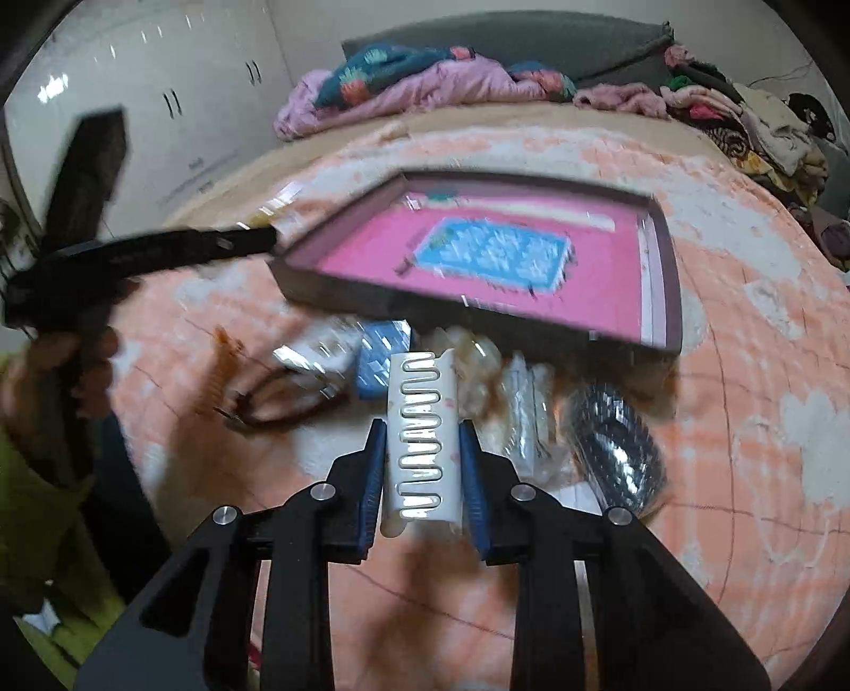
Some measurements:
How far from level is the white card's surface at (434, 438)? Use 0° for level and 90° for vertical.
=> 10 degrees
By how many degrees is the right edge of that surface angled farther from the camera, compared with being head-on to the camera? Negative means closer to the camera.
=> -3
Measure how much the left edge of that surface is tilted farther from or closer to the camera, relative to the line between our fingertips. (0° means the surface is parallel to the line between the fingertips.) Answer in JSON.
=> {"direction": "farther", "degrees": 5}
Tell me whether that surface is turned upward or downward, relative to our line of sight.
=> up
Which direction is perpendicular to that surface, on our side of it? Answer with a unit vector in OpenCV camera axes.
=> [-0.07, -0.57, -0.82]
